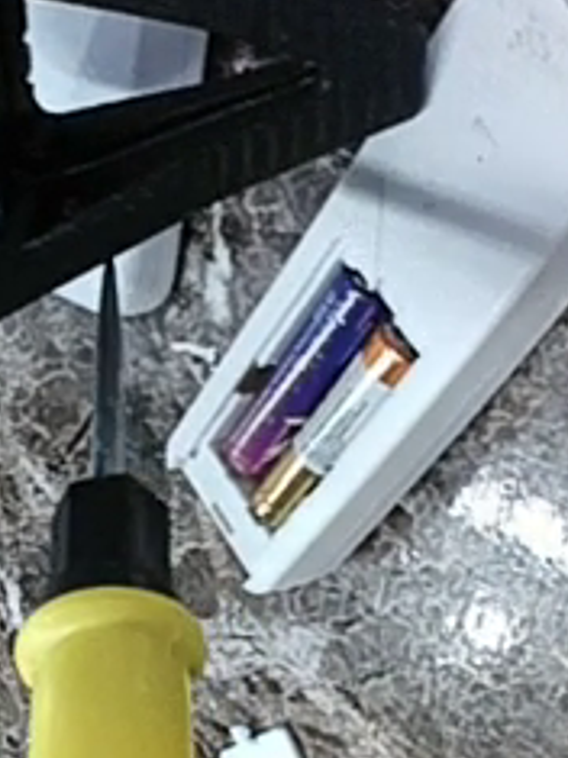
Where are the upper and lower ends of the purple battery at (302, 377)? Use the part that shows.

(370, 281) and (234, 471)

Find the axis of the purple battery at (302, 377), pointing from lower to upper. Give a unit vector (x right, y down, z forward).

x=0.47, y=-0.67, z=-0.57

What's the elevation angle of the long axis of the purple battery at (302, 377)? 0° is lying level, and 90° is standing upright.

1 deg

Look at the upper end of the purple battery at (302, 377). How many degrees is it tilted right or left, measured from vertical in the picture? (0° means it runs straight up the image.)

right by 36 deg

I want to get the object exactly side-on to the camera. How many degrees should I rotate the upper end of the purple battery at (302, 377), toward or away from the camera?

turn it away from the camera by 35 deg

